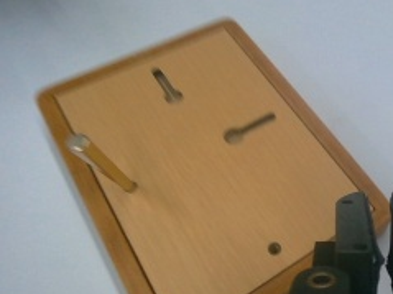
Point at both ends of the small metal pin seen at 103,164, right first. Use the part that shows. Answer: 133,190 and 70,137
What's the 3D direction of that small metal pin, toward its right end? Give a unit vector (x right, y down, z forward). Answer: (0.31, 0.52, 0.79)
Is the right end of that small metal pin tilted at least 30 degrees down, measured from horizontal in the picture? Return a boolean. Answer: True
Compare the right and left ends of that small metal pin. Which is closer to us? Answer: The left end.
